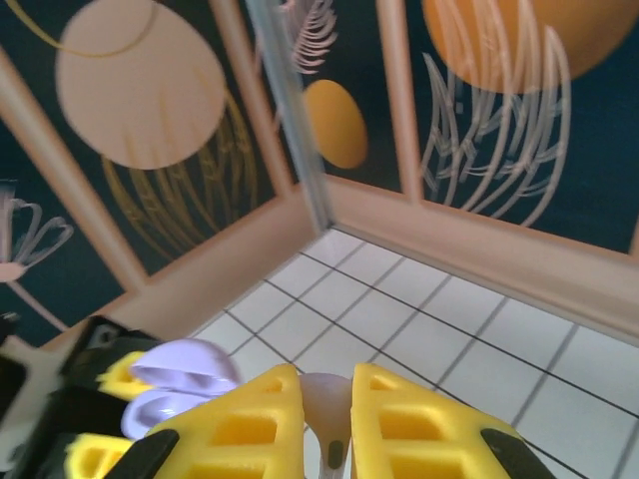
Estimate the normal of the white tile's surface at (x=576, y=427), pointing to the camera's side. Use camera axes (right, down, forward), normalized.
(-0.24, -0.79, -0.56)
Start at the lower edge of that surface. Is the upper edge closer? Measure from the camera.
no
